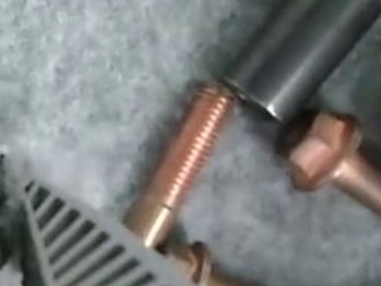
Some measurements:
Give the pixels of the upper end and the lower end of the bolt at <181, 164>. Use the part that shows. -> <222, 88> and <139, 241>
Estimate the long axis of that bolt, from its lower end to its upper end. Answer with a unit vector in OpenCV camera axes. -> (0.47, -0.88, 0.10)
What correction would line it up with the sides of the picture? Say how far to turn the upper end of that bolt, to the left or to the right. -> Turn it to the left by 28°
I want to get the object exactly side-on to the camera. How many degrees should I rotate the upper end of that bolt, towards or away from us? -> Turn it towards us by 4°
